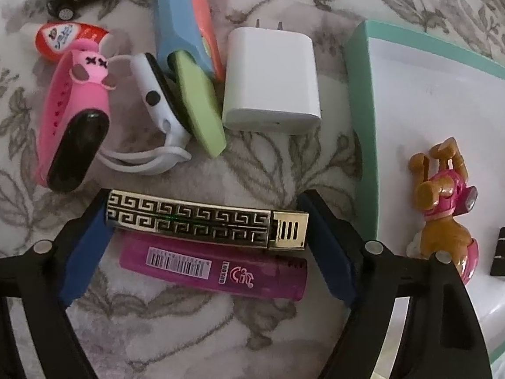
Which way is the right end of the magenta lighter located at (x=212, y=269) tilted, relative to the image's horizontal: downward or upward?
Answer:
Downward.
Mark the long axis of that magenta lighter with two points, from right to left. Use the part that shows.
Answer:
(x=307, y=280) and (x=120, y=246)
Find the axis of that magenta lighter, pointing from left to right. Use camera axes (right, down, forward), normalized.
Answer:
x=0.98, y=0.18, z=0.12
